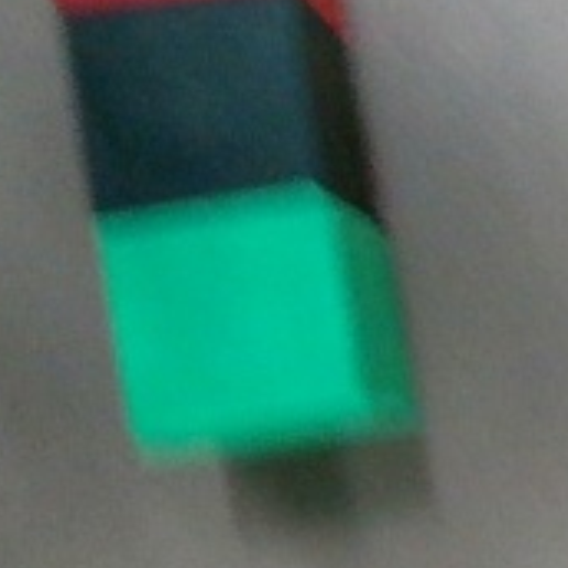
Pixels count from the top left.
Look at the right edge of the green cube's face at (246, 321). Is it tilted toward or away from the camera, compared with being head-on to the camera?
toward
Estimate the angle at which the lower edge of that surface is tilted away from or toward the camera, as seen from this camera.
toward by 4°
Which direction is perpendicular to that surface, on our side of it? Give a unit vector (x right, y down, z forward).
x=-0.31, y=-0.09, z=-0.95
